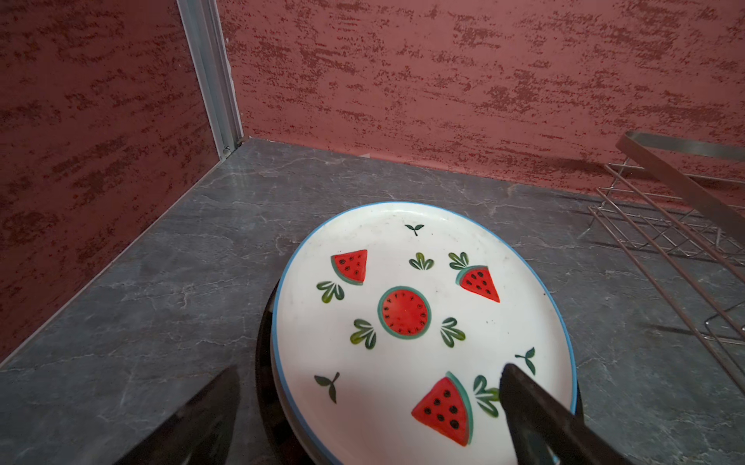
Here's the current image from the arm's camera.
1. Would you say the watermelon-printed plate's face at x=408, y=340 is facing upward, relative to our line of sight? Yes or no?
yes
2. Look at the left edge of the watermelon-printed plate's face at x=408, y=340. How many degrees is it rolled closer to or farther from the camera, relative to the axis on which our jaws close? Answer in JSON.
{"direction": "closer", "degrees": 7}
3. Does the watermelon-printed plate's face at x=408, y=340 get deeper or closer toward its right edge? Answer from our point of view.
deeper
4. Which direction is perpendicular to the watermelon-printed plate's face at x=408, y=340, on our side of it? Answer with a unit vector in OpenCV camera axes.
(0.12, -0.69, -0.71)
